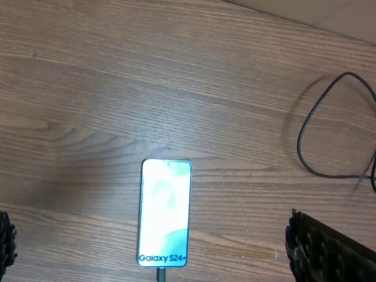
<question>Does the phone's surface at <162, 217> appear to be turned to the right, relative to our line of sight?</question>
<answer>yes</answer>
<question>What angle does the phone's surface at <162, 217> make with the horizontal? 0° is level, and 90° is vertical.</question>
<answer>1 degree</answer>
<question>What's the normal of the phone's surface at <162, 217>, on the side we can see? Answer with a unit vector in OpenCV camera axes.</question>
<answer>(0.30, -0.02, -0.95)</answer>
